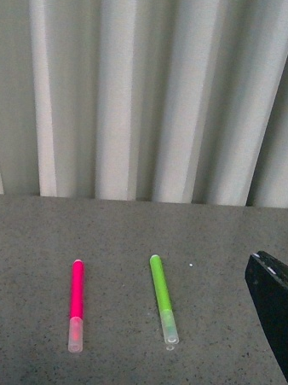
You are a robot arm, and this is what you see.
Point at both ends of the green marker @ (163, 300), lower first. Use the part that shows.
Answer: (173, 349) and (153, 254)
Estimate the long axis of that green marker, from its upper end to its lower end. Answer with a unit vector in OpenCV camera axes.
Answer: (0.12, 0.54, -0.83)
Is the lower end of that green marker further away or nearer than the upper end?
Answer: Nearer
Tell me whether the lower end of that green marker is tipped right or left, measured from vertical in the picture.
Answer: Right
